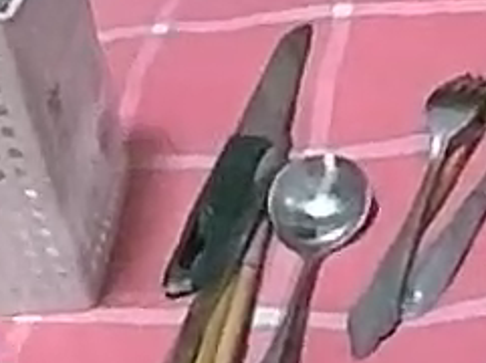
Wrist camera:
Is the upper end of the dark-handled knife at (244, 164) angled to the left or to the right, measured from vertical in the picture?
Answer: right
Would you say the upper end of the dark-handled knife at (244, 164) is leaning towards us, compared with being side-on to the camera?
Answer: no
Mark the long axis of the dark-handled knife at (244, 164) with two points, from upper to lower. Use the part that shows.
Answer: (308, 24) and (181, 303)
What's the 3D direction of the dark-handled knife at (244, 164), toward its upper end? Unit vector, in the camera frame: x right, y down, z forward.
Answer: (0.30, -0.65, 0.70)
